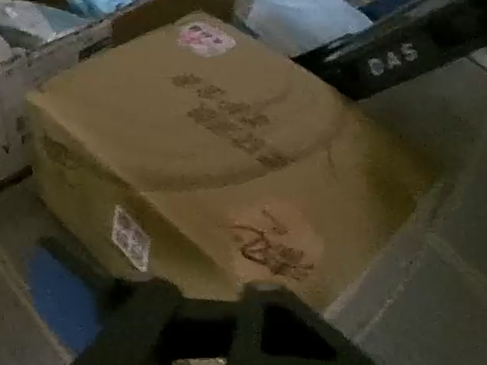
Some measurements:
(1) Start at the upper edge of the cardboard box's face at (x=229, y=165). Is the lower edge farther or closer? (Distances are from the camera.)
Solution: closer
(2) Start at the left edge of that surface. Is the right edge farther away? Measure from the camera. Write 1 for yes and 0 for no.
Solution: 1
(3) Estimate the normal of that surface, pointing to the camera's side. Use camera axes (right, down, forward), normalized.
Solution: [0.17, -0.69, -0.71]
